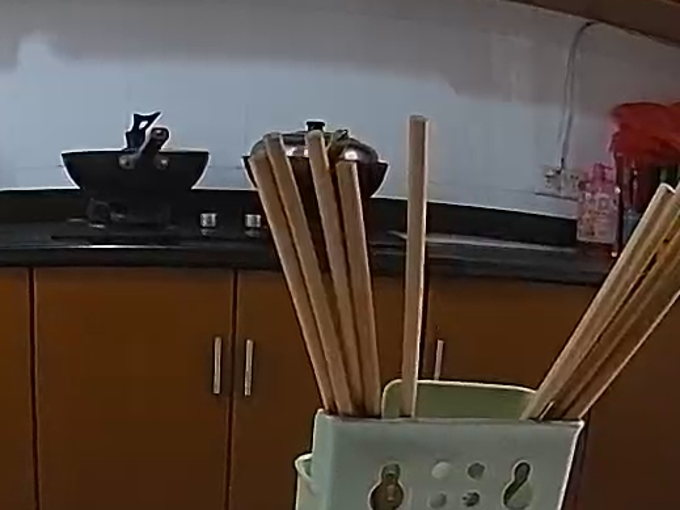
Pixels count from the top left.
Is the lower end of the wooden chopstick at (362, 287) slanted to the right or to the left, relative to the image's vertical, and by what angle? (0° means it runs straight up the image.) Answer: 6° right
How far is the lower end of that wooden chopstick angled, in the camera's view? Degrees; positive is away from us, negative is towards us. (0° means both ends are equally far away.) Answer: 31
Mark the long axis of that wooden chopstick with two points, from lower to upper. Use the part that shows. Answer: (374, 417) and (345, 159)
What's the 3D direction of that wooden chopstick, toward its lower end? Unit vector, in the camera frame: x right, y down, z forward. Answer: x=0.10, y=0.88, z=0.46
